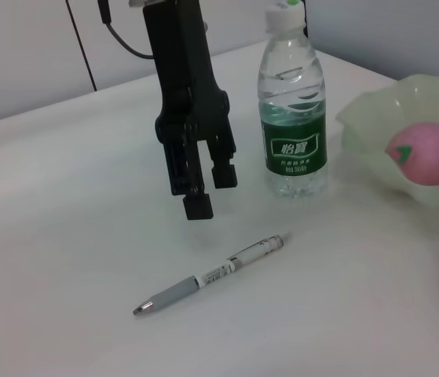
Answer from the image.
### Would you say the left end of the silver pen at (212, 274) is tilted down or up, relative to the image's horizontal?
Down.

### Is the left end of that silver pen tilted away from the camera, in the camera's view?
No.

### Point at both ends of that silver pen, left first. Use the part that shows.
(134, 316) and (289, 234)

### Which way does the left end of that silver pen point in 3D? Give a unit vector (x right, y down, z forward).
(-0.85, 0.39, -0.36)

